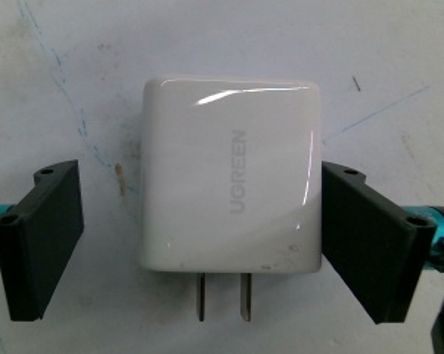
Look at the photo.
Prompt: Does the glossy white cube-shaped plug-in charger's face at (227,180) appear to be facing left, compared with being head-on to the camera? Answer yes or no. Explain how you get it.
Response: Normal (right, down, forward): x=0.19, y=-0.05, z=-0.98
Result: No.

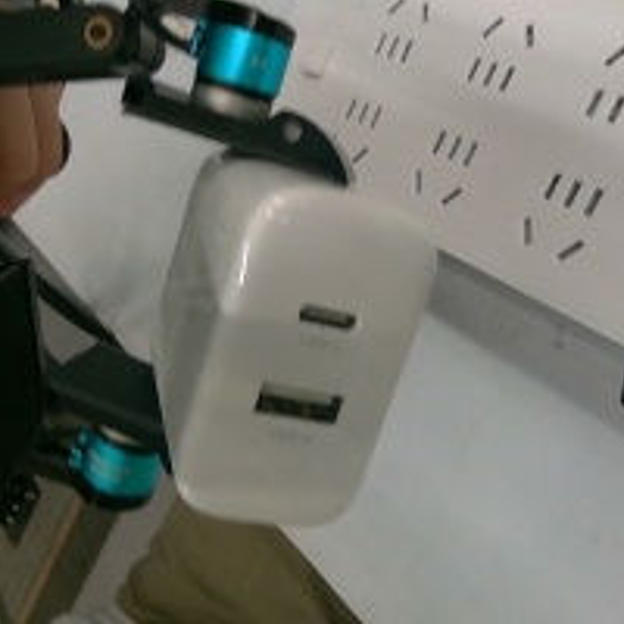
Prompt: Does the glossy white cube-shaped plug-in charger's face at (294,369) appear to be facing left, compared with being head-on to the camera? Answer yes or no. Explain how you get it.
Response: Normal (right, down, forward): x=0.22, y=0.31, z=-0.93
Result: No.

